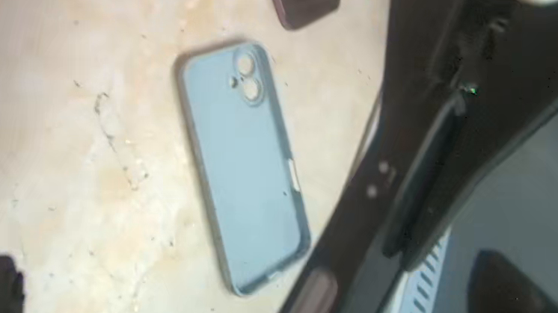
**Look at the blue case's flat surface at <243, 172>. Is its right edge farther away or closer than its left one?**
Farther away.

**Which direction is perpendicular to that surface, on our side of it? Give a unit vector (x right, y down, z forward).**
[0.65, -0.02, -0.76]

